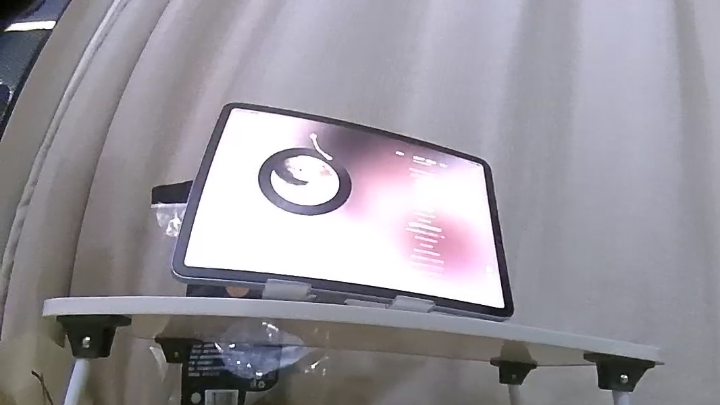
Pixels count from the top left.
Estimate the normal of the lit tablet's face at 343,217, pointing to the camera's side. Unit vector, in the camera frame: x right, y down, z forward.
x=0.31, y=-0.66, z=-0.68
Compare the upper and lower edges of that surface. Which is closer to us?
the lower edge
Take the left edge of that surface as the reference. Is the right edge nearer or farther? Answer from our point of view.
farther
